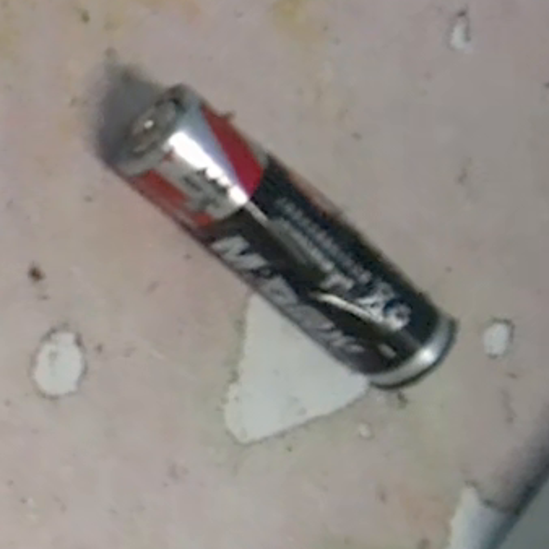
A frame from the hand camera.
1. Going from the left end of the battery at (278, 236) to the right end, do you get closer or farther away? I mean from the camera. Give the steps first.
Ends: right (429, 371); left (140, 113)
Axis, left to right (right, down, forward): x=0.62, y=0.59, z=0.52
Result: farther away
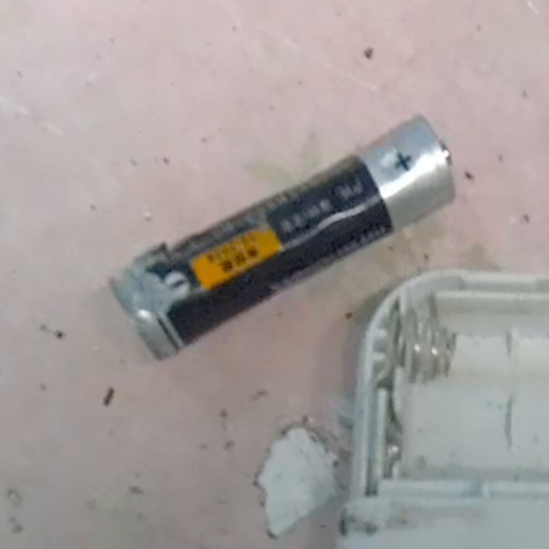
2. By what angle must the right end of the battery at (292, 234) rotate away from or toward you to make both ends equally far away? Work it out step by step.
Ends: right (450, 154); left (128, 318)
Axis, left to right (right, down, forward): x=0.89, y=-0.46, z=0.07
Result: turn it toward me by 6 degrees
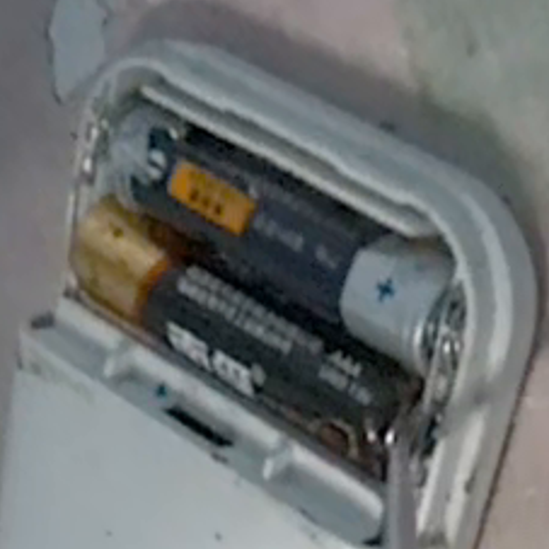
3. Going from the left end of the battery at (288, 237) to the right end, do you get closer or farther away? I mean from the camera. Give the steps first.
Ends: right (457, 332); left (113, 138)
Axis, left to right (right, down, forward): x=0.70, y=0.37, z=-0.60
Result: closer
